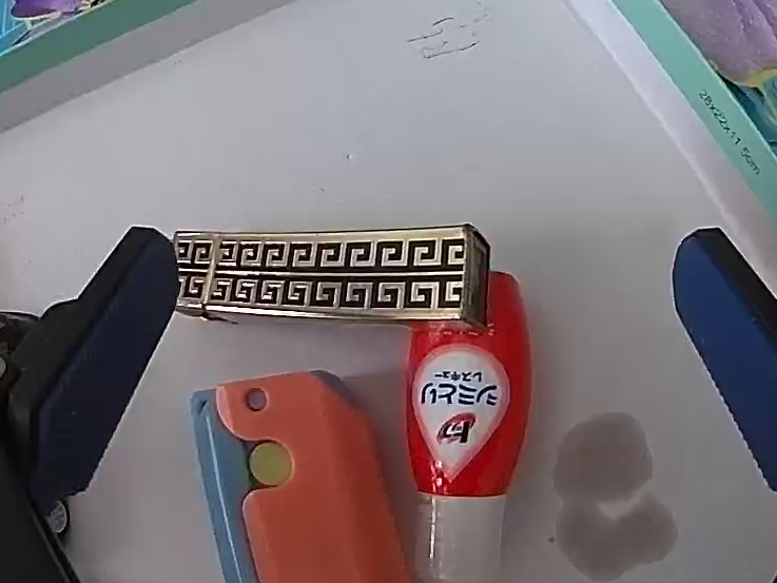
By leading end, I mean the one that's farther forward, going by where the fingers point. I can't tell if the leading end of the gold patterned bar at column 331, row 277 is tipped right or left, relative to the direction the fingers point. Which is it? Left
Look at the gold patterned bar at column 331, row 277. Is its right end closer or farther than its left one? Closer
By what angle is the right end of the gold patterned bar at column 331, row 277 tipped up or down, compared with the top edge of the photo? 0°
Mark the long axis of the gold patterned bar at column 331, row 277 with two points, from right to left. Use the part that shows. column 490, row 272 and column 171, row 274
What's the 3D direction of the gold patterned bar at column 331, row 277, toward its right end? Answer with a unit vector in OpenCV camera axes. [0.91, -0.02, -0.41]
